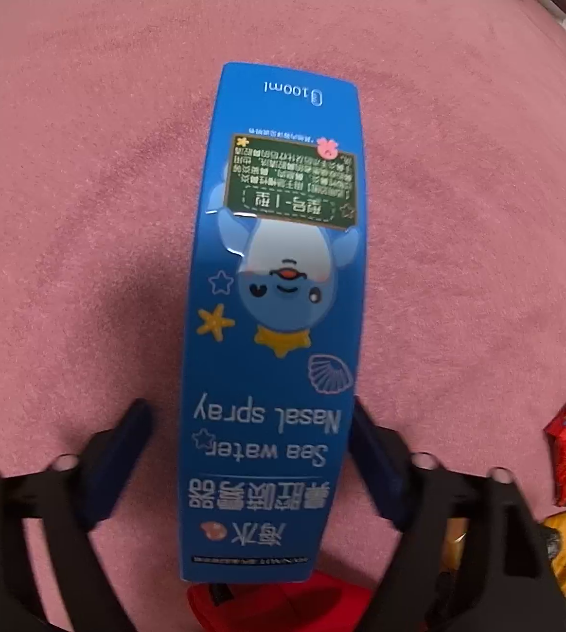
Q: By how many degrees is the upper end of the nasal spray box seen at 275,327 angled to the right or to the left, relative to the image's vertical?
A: right by 6°
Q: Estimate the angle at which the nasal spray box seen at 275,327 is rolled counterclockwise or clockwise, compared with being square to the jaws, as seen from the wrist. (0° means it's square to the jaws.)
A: CW by 5°
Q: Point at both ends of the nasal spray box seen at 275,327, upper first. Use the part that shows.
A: 292,64 and 241,589
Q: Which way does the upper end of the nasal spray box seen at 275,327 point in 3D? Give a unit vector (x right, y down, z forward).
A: x=0.09, y=-1.00, z=0.03
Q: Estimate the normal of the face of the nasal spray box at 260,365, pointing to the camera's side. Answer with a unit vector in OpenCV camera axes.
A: x=0.17, y=-0.01, z=-0.98
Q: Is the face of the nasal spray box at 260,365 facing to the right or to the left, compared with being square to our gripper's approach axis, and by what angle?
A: right by 2°
